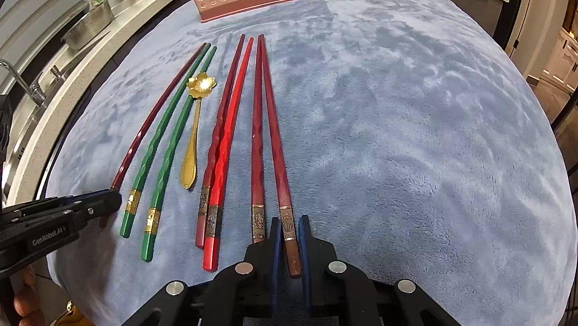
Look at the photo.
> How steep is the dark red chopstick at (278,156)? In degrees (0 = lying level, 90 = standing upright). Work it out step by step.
Ends: upper (262,34); lower (296,277)
Axis, lower to upper (right, down, forward): x=-0.14, y=-0.84, z=0.53
Up: x=-0.18, y=-0.49, z=-0.85
Result: 1°
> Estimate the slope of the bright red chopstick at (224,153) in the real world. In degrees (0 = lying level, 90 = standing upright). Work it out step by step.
Ends: upper (252,37); lower (209,271)
Axis, lower to upper (right, down, forward): x=0.01, y=-0.87, z=0.50
Up: x=-0.18, y=-0.49, z=-0.85
Result: 0°
